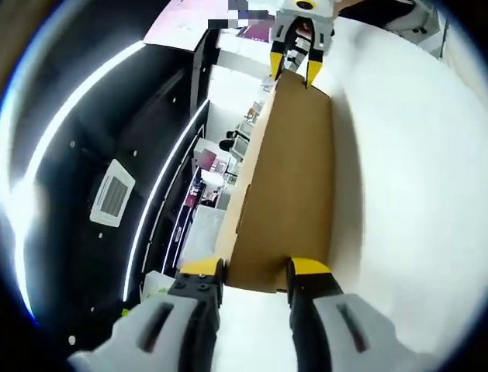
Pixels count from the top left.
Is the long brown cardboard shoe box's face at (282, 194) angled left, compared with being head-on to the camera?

no

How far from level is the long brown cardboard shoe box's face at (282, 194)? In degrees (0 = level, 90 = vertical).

85°

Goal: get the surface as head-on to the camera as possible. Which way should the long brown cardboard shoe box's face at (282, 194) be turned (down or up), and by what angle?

turn it 17° down

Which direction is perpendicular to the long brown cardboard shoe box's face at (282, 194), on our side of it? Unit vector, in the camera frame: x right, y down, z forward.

x=0.33, y=-0.29, z=-0.90

